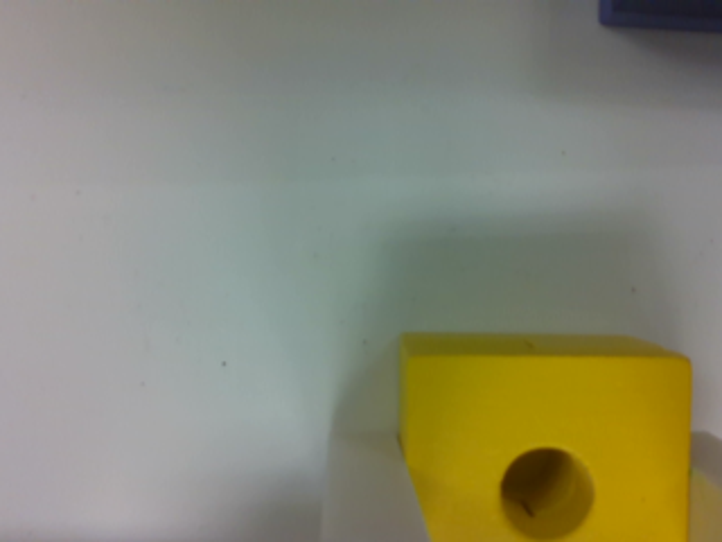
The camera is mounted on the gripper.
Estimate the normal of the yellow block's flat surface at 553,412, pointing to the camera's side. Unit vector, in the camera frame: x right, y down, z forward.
x=0.01, y=0.02, z=-1.00
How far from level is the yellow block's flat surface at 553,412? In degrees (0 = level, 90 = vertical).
2 degrees
